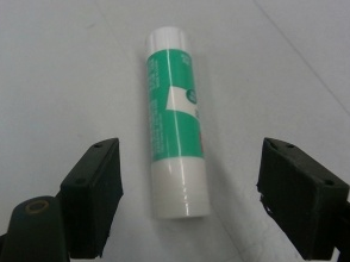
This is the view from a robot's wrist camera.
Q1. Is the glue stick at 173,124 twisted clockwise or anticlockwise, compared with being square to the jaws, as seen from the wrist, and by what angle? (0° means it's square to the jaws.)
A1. anticlockwise by 5 degrees

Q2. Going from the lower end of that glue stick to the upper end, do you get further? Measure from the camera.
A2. yes

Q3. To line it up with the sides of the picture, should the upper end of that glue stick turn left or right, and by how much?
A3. turn it right by 4 degrees

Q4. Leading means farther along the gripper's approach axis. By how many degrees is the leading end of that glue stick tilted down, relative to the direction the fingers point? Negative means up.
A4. -55

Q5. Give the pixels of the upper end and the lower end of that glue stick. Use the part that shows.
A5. 166,27 and 180,217

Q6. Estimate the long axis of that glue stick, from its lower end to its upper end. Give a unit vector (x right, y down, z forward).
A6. x=-0.07, y=-0.94, z=0.33

